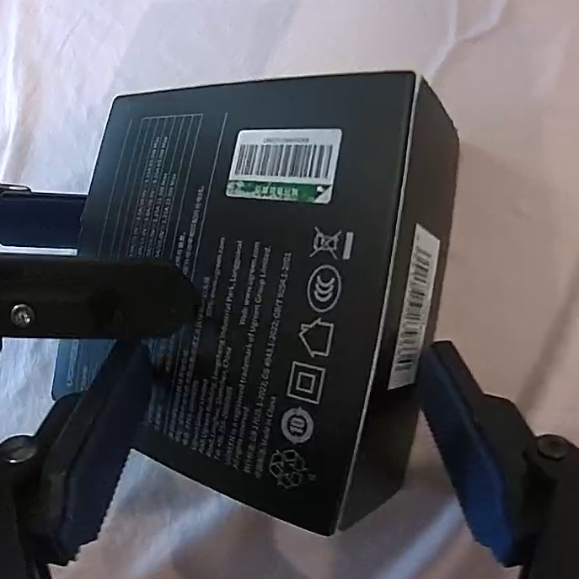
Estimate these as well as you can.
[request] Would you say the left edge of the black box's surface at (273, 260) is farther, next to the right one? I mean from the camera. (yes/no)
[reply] Yes
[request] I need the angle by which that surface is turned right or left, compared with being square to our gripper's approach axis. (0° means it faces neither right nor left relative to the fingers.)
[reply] 37° left
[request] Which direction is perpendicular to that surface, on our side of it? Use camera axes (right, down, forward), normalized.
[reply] x=-0.53, y=-0.06, z=-0.84
